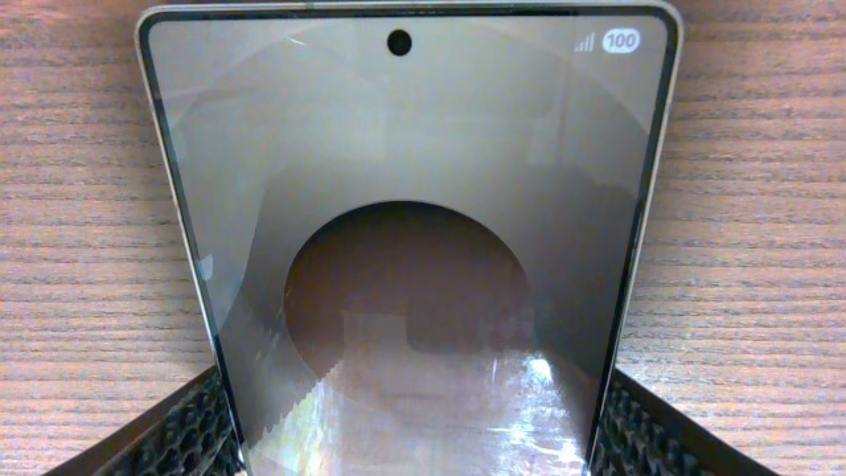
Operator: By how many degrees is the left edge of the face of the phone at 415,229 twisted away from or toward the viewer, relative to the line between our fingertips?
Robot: Away from the viewer by 1°
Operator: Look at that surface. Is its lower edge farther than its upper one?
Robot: Yep
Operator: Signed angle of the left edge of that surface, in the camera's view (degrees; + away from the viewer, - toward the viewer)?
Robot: 2
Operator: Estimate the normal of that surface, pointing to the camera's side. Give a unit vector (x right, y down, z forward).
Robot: (-0.02, 0.39, -0.92)
